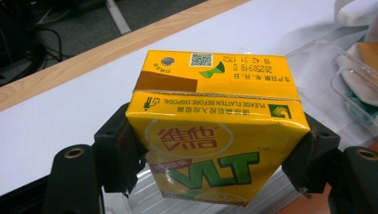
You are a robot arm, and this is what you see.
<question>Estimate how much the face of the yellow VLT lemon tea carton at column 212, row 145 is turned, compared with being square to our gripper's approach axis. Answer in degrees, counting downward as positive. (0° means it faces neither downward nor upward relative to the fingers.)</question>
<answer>29</answer>
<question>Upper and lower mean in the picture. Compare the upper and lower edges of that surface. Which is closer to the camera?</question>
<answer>upper</answer>
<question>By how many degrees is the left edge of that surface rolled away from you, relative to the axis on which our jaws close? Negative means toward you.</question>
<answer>5</answer>
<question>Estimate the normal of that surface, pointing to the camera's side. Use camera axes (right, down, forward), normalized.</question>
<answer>[-0.09, 0.72, -0.69]</answer>
